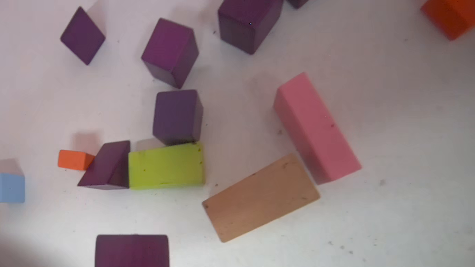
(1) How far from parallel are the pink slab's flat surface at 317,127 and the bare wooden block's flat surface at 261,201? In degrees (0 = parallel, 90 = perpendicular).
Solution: 1°
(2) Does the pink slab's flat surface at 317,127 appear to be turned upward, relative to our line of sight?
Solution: yes
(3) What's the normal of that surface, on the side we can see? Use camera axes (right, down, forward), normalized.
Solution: (-0.03, -0.23, -0.97)
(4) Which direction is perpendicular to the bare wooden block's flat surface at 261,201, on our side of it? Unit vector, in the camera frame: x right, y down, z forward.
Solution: (-0.02, -0.23, -0.97)
